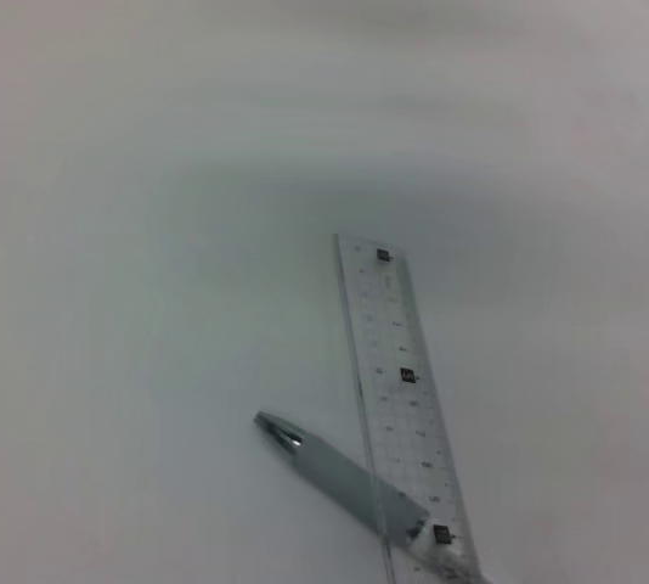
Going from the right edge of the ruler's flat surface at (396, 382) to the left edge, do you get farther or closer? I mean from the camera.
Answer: closer
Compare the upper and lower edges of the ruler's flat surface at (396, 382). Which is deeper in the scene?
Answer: upper
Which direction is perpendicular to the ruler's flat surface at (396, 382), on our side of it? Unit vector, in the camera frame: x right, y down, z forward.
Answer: (0.18, -0.54, -0.82)
